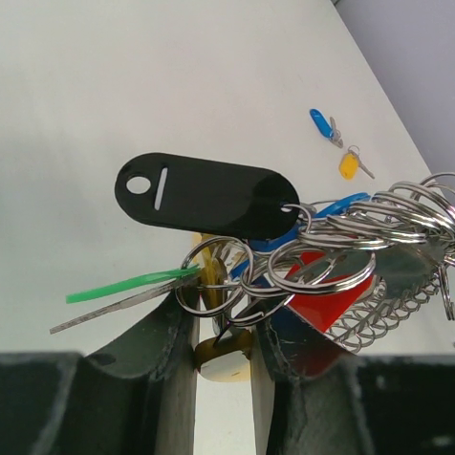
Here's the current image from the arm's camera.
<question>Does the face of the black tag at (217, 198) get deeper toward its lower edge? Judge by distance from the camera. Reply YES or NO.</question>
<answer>NO</answer>
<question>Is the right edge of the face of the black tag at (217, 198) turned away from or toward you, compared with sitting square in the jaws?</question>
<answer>Away from me</answer>
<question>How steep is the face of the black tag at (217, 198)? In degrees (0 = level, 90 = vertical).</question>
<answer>26°</answer>
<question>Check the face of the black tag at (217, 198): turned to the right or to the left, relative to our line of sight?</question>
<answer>To the right</answer>
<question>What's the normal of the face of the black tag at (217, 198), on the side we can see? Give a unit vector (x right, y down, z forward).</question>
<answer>(0.19, -0.29, -0.94)</answer>
